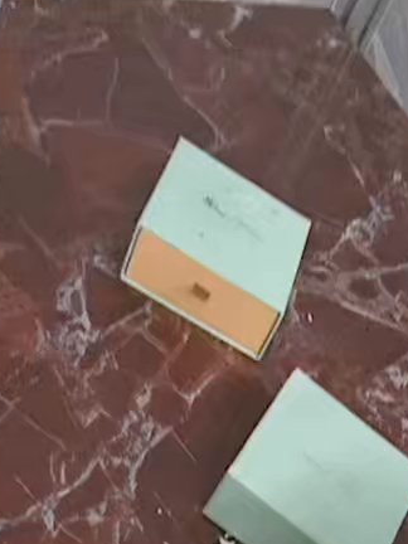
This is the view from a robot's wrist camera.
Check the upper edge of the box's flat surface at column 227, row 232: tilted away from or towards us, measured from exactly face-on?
Away from us.
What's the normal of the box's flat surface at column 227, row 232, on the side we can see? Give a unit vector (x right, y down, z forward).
x=0.38, y=-0.72, z=-0.58
